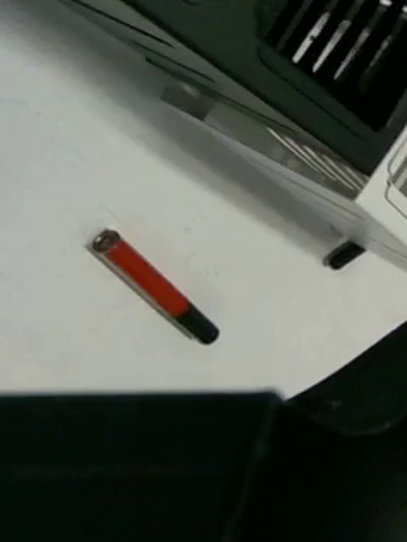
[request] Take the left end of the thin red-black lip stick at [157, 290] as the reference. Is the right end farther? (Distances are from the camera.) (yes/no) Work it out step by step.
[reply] Ends: right [215, 340]; left [96, 237]
Axis, left to right (right, down, forward): (0.49, 0.53, 0.69)
Result: yes
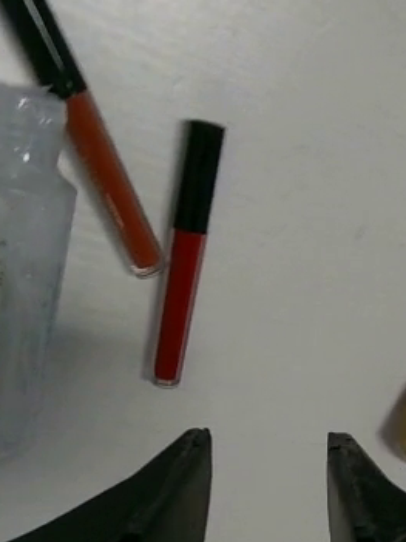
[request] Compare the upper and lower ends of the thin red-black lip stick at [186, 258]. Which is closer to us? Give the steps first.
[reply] Ends: lower [166, 387]; upper [207, 122]
Axis, upper to lower (right, down, forward): (-0.17, 0.94, 0.28)
Result: the upper end
